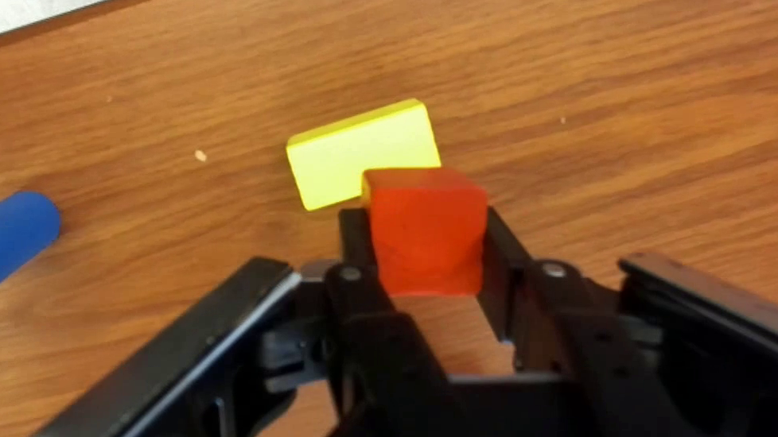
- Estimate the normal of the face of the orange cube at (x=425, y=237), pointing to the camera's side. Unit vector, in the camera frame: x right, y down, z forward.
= [0.08, 0.26, -0.96]
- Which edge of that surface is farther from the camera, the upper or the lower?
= lower
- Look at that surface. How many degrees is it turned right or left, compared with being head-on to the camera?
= 8 degrees right
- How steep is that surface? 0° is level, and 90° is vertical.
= 3 degrees
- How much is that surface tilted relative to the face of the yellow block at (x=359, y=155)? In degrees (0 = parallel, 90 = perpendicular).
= 3 degrees
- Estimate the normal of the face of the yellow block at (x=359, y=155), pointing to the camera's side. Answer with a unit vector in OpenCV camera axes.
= [0.12, 0.24, -0.96]
